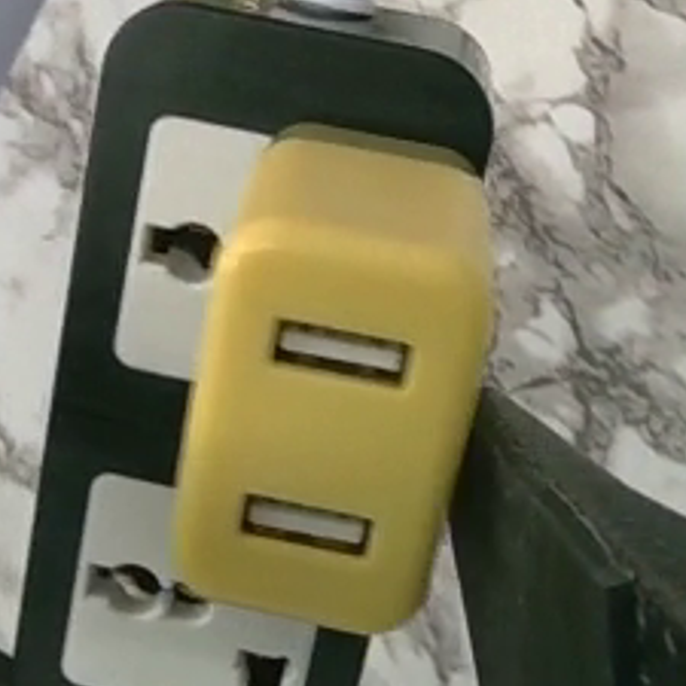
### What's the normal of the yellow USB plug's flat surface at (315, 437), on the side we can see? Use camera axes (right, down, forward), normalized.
[-0.06, 0.38, -0.92]

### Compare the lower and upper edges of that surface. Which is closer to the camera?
the upper edge

